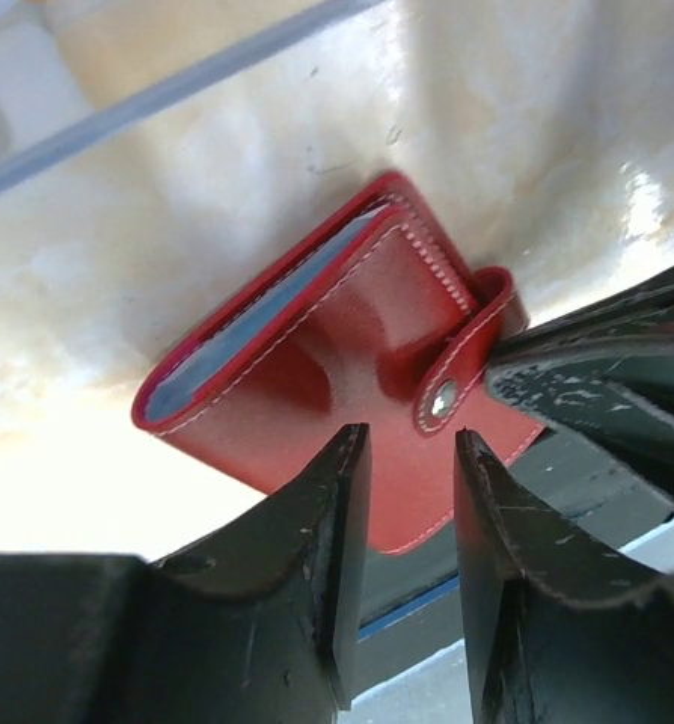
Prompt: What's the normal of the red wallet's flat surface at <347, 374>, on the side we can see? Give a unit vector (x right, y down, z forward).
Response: [0.36, 0.56, -0.75]

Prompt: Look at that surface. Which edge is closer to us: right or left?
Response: left

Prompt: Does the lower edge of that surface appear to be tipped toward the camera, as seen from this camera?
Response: no

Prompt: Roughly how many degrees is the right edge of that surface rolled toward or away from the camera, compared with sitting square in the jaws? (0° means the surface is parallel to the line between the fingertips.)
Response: 26 degrees away

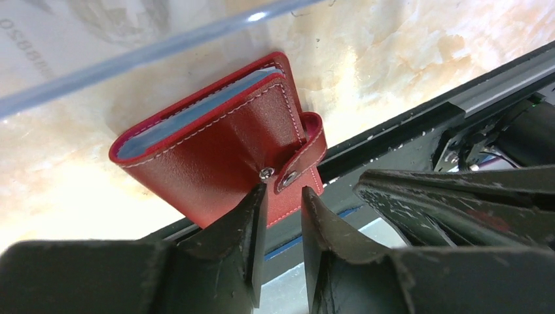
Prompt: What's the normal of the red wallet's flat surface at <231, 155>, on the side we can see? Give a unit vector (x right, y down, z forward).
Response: [0.45, 0.65, -0.61]

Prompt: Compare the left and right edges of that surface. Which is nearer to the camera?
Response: left

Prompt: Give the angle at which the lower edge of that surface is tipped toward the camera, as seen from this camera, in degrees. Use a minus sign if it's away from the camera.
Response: -43

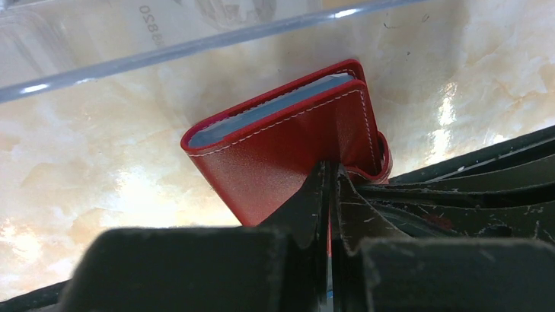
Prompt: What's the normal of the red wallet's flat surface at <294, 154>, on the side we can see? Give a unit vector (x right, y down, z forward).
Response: [0.20, 0.58, -0.79]

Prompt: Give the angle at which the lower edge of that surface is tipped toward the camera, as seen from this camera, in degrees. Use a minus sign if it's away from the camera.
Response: -37

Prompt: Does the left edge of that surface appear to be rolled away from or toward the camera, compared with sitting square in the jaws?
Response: toward

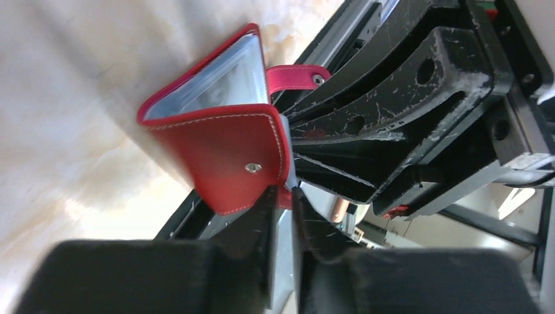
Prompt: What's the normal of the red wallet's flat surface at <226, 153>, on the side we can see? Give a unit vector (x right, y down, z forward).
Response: [-0.07, 0.79, -0.61]

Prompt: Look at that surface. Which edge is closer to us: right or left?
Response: right

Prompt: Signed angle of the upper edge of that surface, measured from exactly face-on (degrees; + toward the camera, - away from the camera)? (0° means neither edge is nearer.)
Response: 52

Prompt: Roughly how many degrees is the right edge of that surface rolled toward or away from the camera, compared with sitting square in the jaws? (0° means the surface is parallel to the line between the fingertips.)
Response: 4 degrees toward

